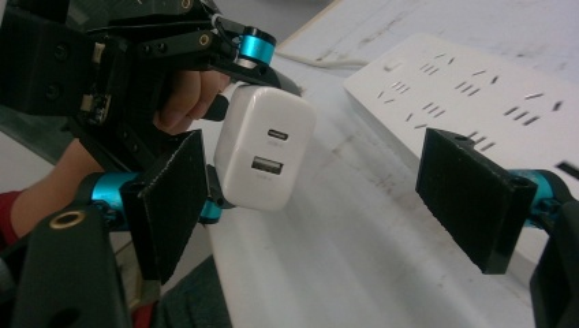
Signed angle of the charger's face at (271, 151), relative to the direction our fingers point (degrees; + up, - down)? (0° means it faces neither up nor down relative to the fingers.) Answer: 3
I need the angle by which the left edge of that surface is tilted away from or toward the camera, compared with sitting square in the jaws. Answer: Toward by 11°.
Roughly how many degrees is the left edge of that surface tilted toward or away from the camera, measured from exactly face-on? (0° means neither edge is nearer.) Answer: Toward by 8°.
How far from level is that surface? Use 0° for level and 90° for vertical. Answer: 73°.
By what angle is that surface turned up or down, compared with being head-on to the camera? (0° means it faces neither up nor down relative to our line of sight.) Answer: Down by 13°.
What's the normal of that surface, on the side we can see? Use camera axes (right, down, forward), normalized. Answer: x=0.19, y=0.26, z=-0.95
